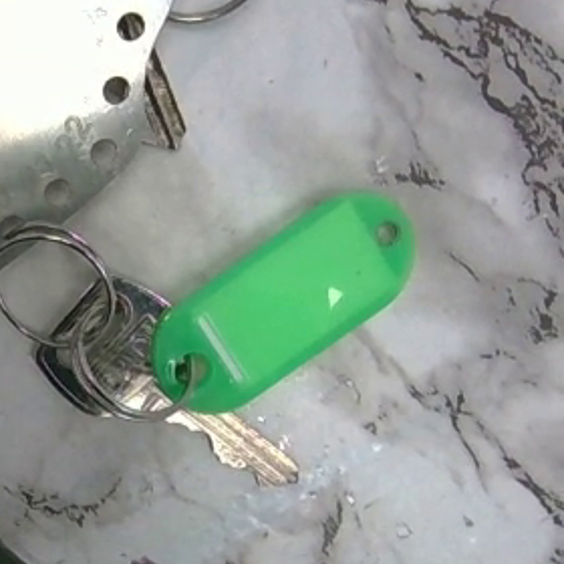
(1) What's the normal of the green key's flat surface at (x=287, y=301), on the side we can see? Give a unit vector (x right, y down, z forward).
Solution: [0.34, 0.04, -0.94]
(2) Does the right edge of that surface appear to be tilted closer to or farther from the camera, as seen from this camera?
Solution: farther from the camera
